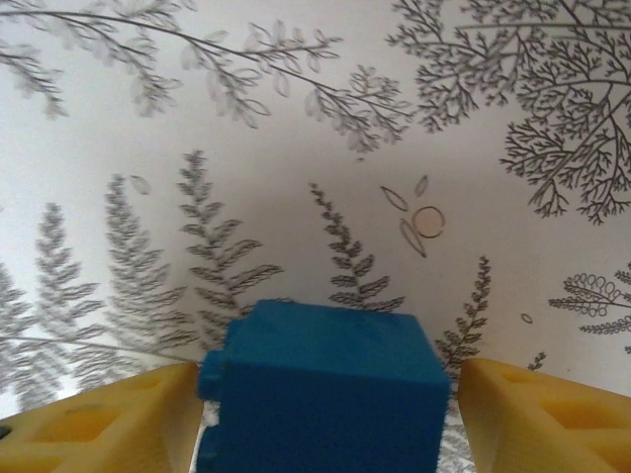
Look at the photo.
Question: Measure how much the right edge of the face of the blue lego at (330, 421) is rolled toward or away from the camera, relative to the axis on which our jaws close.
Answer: toward by 1 degree

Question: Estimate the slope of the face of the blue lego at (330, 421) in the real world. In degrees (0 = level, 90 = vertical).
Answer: 3 degrees

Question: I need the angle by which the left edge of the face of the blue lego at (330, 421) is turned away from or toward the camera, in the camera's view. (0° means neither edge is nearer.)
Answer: away by 1 degree

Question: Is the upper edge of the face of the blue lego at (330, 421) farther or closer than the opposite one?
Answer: closer

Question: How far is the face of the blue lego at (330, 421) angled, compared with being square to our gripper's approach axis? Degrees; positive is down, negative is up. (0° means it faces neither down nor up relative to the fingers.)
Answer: -19

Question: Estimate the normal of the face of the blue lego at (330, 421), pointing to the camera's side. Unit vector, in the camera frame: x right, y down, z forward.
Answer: (-0.04, 0.12, -0.99)

